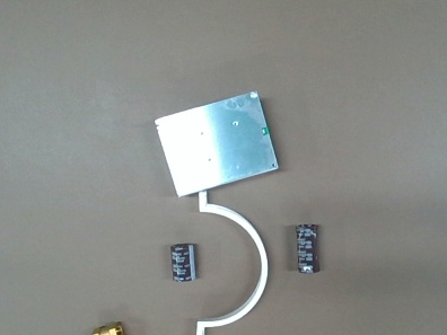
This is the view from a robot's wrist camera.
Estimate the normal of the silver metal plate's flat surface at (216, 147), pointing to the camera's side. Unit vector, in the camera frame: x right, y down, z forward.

(-0.04, 0.03, -1.00)

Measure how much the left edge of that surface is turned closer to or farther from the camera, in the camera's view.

farther by 3 degrees

